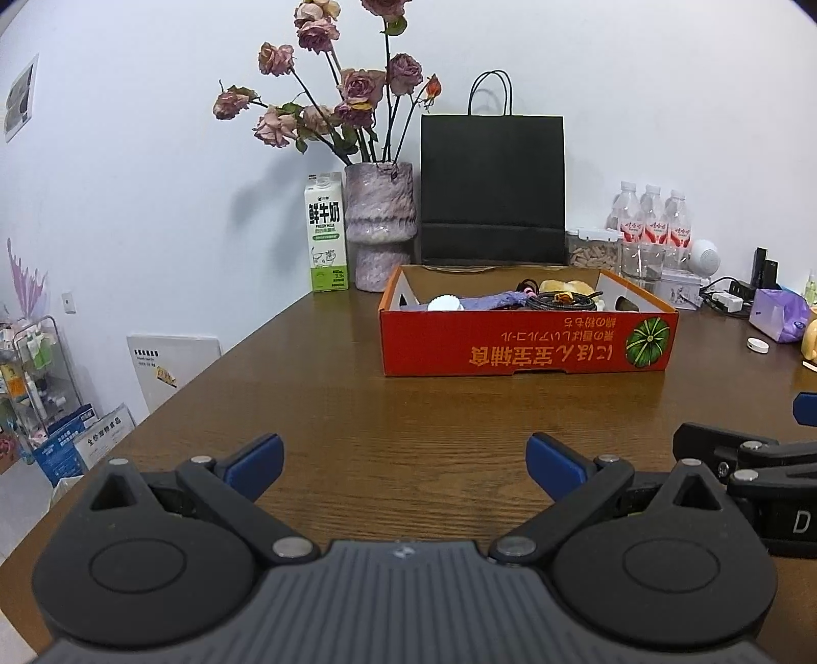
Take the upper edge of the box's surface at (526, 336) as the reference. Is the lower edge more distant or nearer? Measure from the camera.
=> More distant.
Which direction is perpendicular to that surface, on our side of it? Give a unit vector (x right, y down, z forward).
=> [-0.04, 0.40, -0.92]
